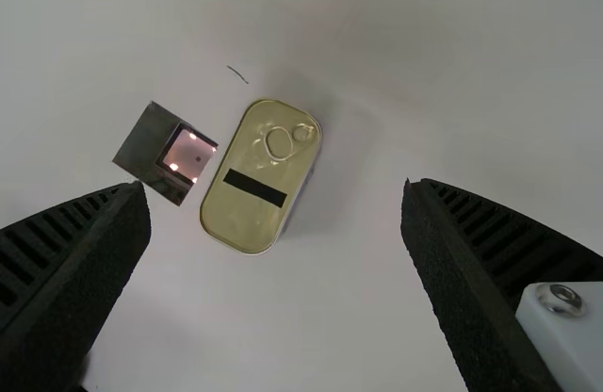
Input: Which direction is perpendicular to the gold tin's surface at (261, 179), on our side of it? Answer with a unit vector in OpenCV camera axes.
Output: (-0.09, -0.03, -1.00)
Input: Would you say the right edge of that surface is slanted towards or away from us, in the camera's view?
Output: towards us
